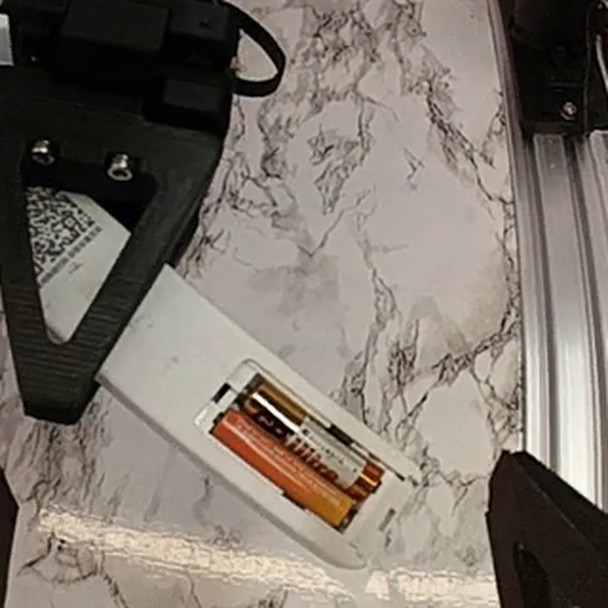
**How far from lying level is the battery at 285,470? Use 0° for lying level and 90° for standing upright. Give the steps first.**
Ends: right 349,520; left 222,418
Axis, left to right (right, down, forward): (0.77, 0.64, 0.02)
Up: (-0.09, -0.45, -0.89)
Result: 22 degrees

